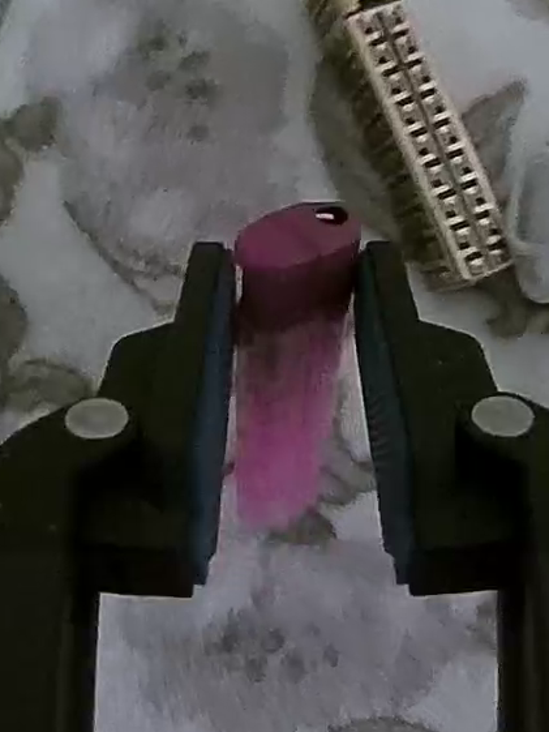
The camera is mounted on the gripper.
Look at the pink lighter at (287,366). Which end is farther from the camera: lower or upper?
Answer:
The lower end
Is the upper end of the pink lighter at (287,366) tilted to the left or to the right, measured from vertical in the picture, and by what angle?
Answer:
5° to the right
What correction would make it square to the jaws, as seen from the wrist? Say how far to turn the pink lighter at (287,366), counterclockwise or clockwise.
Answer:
Turn it 3° counterclockwise
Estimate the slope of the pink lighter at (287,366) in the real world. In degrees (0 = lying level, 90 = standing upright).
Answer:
36°
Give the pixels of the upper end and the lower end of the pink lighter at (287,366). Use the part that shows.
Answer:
(301,201) and (274,530)
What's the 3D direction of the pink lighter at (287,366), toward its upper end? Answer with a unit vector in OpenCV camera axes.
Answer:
(0.06, -0.79, -0.61)
